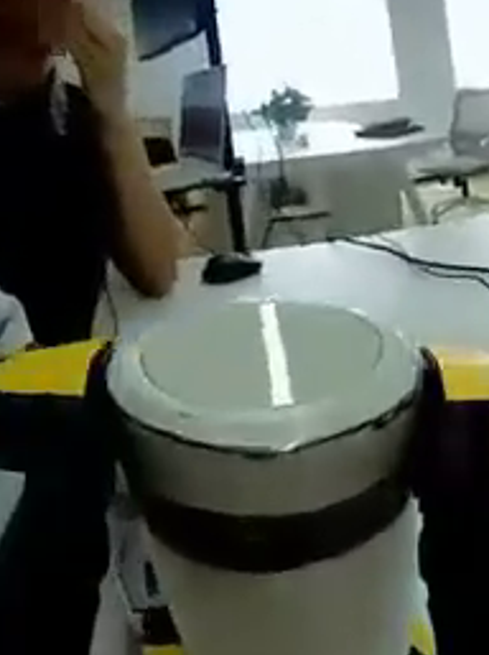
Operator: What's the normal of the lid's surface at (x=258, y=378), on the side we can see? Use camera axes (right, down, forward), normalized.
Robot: [-0.03, -0.85, -0.53]
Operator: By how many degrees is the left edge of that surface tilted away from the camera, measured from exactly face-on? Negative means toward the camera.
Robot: 2
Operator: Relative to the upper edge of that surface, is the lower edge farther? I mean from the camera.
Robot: No.
